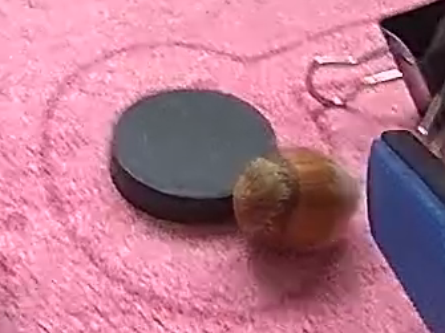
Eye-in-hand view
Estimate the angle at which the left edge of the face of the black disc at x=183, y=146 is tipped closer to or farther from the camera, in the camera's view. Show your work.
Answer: Normal (right, down, forward): (0.09, -0.73, -0.68)
Result: 6 degrees closer to the camera
